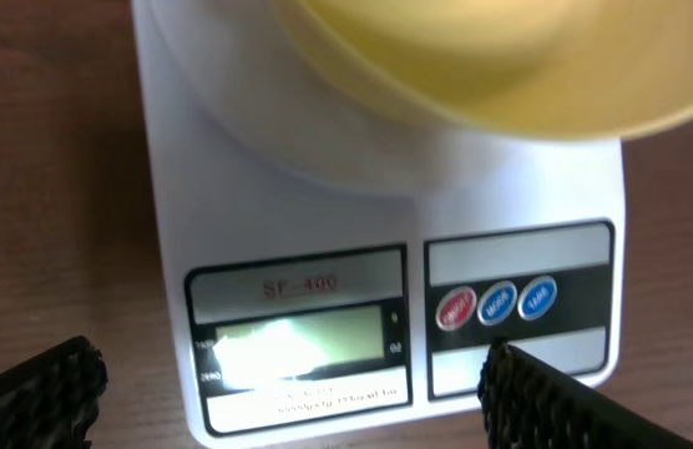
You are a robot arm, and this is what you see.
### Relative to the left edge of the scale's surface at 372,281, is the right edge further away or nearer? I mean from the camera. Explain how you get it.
Normal (right, down, forward): [0.26, 0.15, -0.95]
Result: Further away.

